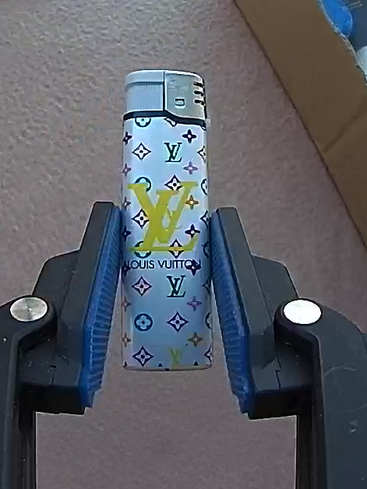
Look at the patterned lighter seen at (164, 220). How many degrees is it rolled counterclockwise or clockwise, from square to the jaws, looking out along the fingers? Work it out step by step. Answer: Ends: upper (161, 70); lower (168, 369)
Axis, lower to upper (right, down, forward): (-0.03, -0.99, 0.10)
Fingers: (-0.05, -0.55, 0.83)
Result: CCW by 2 deg.
